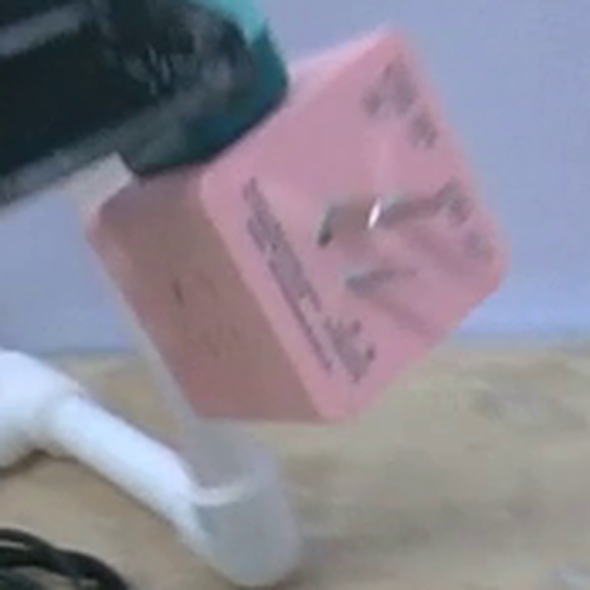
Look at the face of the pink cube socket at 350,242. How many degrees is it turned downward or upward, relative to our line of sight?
Upward by 4°

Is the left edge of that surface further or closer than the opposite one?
Closer

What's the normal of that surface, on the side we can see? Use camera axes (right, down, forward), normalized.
[0.54, -0.03, -0.84]

